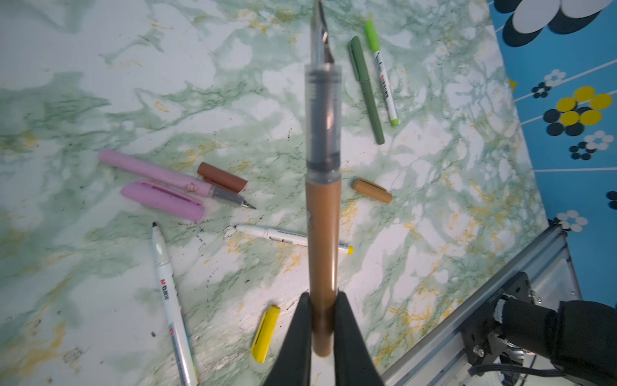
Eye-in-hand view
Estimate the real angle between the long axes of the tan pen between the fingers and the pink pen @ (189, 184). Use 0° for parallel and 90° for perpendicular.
62°.
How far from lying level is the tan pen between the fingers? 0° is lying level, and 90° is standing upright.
26°.
